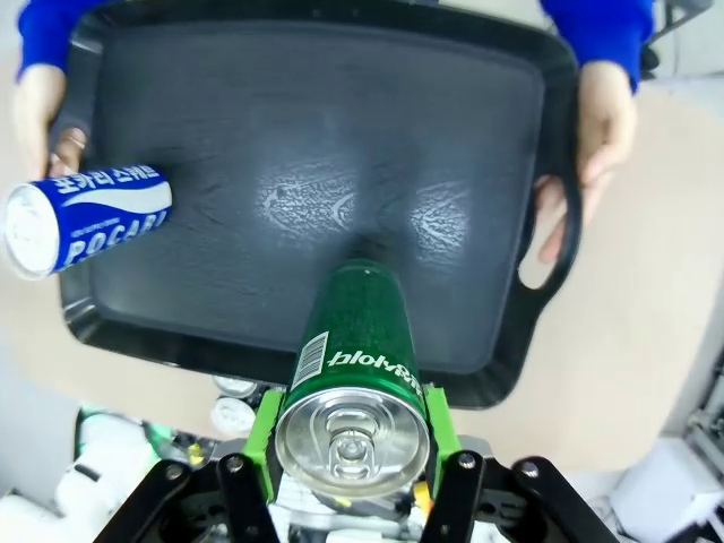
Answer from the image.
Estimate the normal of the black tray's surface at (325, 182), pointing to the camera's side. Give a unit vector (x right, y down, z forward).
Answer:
[-0.04, 0.28, -0.96]
